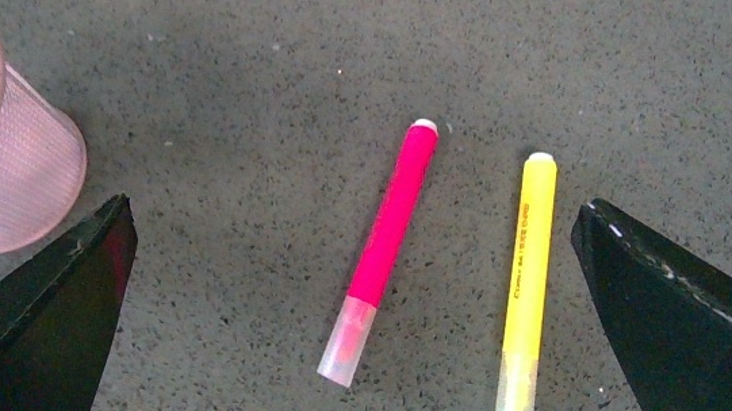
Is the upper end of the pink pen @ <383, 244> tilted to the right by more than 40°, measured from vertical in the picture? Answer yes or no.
No.
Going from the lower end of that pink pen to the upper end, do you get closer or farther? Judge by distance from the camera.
Farther.
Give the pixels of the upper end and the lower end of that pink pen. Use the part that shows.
<427, 120> and <334, 381>
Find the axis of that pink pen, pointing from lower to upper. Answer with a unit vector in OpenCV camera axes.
x=0.36, y=-0.90, z=0.26
